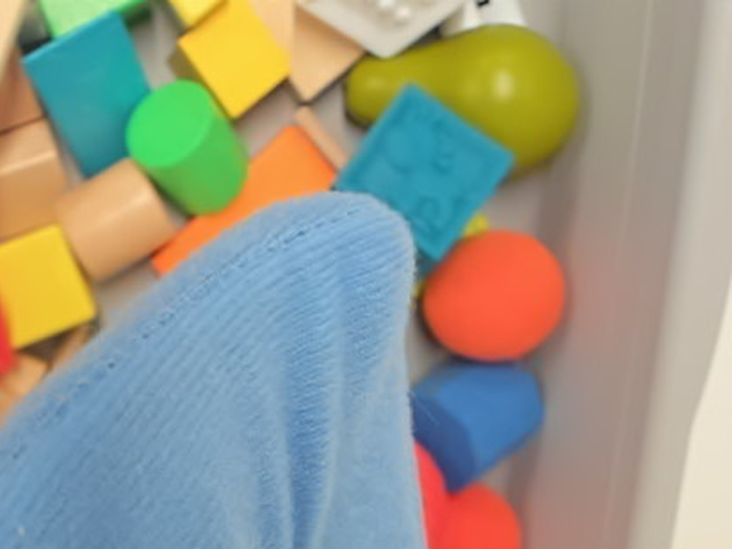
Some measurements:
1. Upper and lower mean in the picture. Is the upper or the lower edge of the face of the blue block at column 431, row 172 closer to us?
Lower.
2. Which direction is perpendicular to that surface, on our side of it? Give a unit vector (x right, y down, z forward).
(0.20, -0.29, -0.94)
